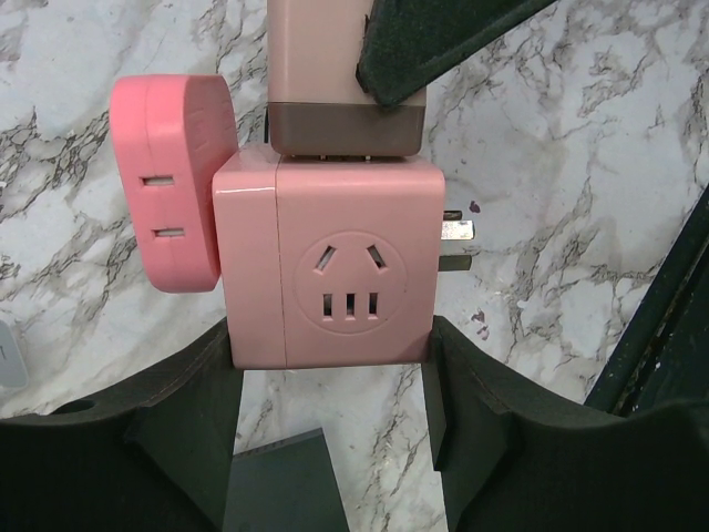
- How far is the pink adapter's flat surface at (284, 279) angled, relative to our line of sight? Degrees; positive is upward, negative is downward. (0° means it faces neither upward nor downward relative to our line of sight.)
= -25
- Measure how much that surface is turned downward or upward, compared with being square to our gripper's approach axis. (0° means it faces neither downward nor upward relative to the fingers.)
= up by 26°
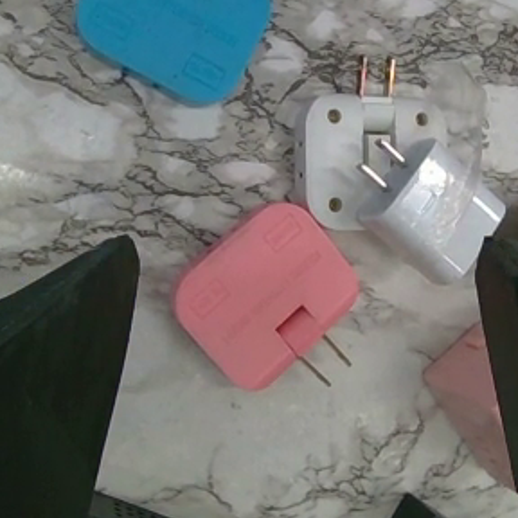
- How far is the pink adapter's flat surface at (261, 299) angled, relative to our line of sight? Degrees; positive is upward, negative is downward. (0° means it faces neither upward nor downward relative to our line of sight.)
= -9
